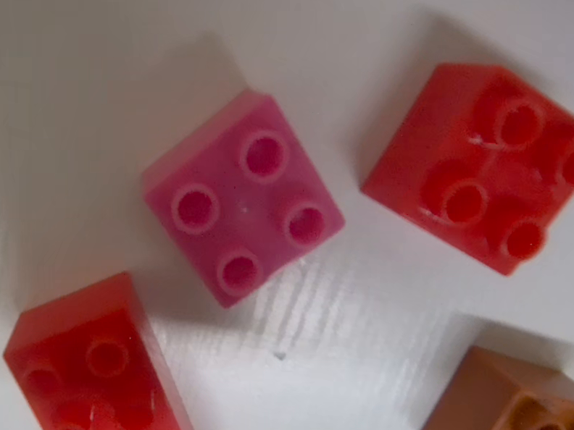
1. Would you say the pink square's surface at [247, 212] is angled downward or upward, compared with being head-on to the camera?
downward
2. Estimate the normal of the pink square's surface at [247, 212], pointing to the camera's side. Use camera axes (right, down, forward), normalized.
(0.29, 0.23, -0.93)
